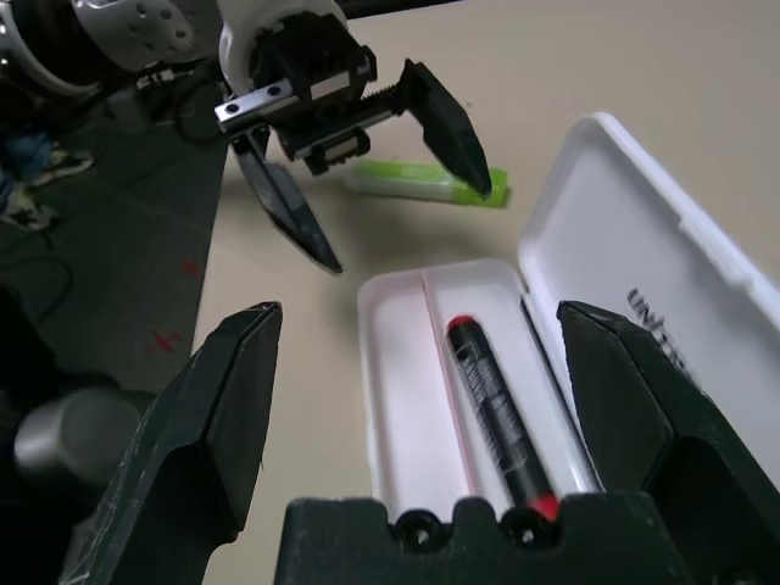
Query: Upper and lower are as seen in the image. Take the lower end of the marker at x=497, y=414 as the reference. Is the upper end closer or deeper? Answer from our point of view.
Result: Deeper
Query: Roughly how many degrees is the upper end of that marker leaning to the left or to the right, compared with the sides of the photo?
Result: 23 degrees to the left
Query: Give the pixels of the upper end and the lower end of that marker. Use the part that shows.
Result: x=456, y=317 and x=544, y=523
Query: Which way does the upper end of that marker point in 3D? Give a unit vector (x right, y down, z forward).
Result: (-0.22, -0.70, 0.68)
